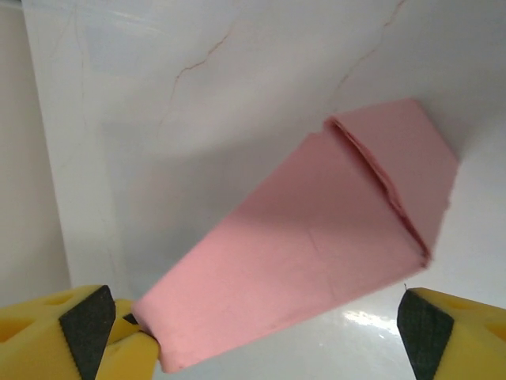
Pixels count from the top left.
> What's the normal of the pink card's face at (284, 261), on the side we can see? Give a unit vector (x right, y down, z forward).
[-0.65, 0.20, -0.73]
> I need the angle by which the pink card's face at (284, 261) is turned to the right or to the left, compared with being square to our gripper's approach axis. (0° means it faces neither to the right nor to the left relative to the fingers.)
41 degrees left
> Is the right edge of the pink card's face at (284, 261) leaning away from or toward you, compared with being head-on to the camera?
toward
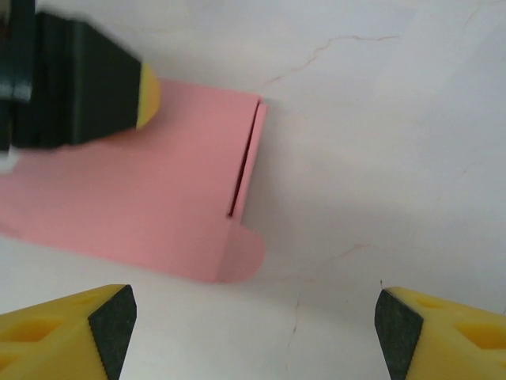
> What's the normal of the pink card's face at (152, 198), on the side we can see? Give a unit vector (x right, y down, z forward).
[0.07, -0.44, -0.89]
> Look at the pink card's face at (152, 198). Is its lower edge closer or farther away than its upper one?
closer
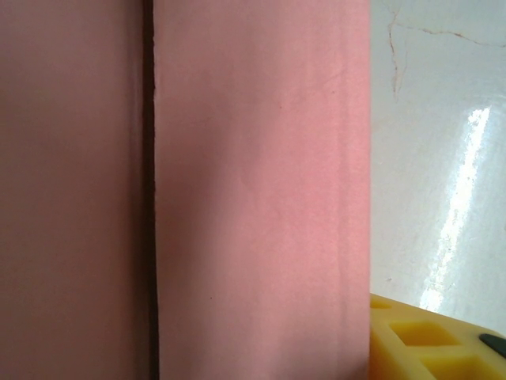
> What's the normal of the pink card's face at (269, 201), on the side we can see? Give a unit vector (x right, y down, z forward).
[0.05, 0.02, -1.00]
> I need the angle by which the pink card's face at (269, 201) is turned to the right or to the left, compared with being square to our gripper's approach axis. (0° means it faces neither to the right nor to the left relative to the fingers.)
4 degrees right
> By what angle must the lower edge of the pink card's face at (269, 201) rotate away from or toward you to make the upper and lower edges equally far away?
turn it 3 degrees toward me
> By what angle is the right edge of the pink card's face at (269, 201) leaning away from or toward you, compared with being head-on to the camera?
6 degrees away
